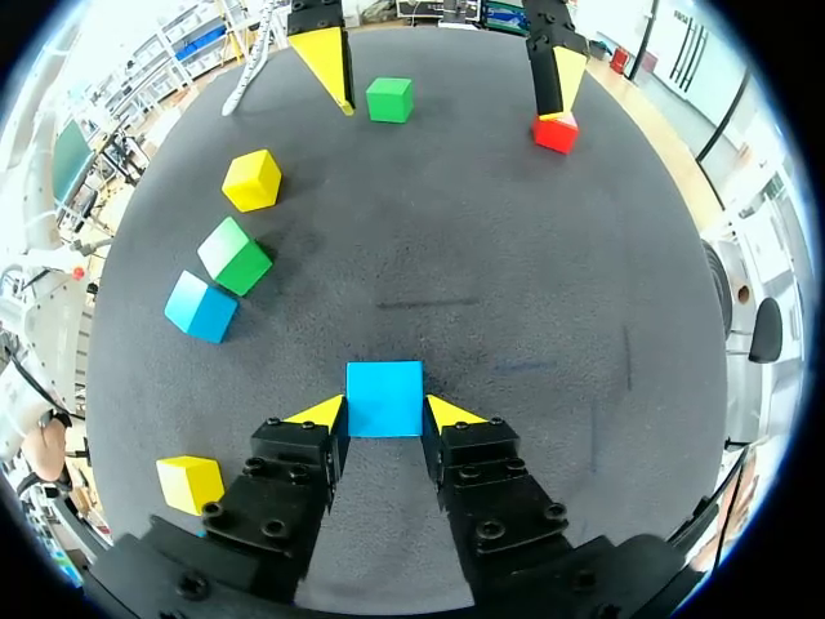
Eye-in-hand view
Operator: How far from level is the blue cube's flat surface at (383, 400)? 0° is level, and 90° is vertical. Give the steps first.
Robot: Normal (right, down, forward): x=0.04, y=-0.28, z=-0.96
Up: x=-0.01, y=-0.27, z=-0.96
Result: 3 degrees
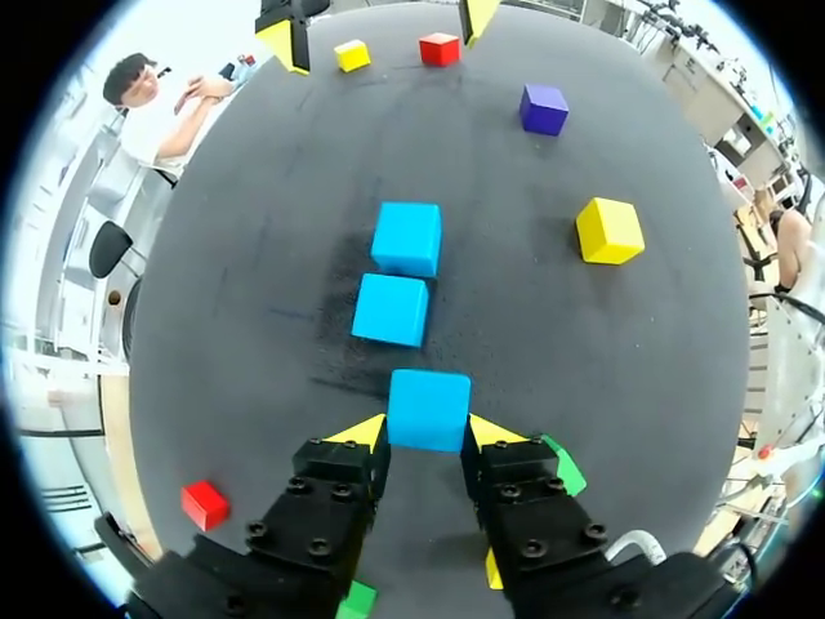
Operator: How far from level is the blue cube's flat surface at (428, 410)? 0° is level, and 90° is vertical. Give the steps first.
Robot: Normal (right, down, forward): x=-0.10, y=-0.22, z=-0.97
Up: x=-0.13, y=-0.18, z=-0.97
Result: 3 degrees
